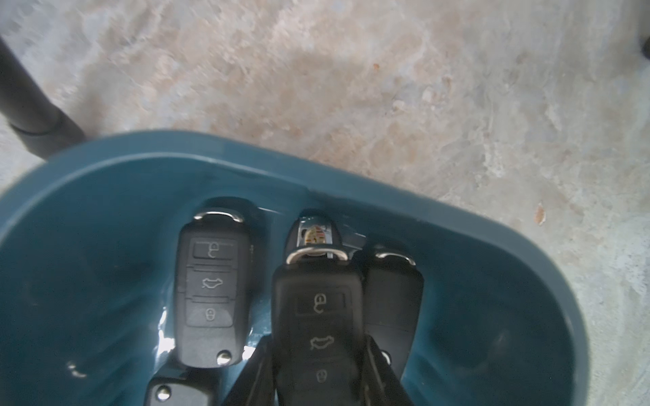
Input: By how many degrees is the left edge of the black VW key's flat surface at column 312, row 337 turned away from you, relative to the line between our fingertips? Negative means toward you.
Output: -6
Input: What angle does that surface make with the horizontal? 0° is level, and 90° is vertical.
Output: 9 degrees.
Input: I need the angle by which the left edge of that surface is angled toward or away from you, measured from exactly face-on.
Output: 5 degrees toward.
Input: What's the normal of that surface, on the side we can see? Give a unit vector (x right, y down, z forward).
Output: x=0.13, y=-0.09, z=-0.99
